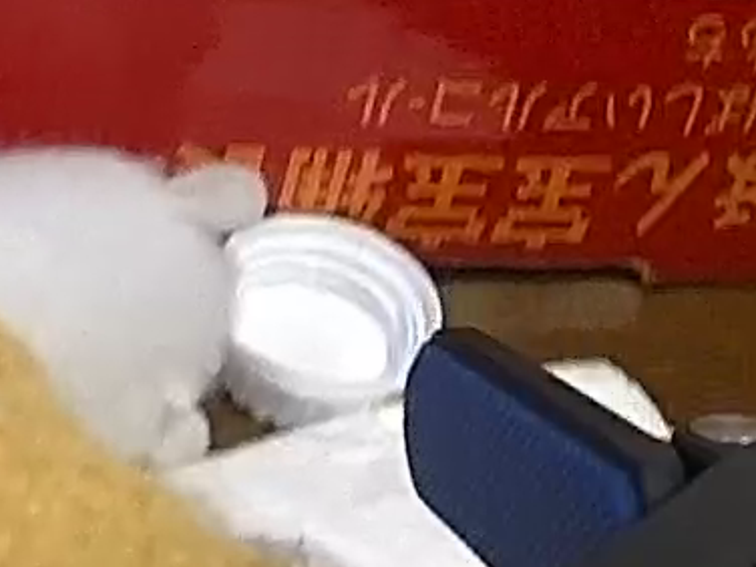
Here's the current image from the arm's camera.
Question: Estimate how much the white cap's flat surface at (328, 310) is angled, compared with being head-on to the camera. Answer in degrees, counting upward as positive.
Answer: 40

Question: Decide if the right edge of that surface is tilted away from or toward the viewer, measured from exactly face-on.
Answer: Away.

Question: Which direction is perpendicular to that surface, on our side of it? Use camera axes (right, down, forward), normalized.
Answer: x=0.29, y=-0.63, z=-0.72

